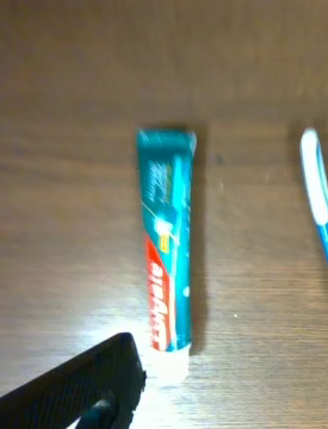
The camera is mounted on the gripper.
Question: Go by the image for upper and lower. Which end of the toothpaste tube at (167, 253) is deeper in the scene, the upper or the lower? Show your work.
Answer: Ends: lower (174, 381); upper (161, 129)
Axis, upper to lower (right, down, forward): x=0.04, y=0.98, z=0.19
Result: Lower

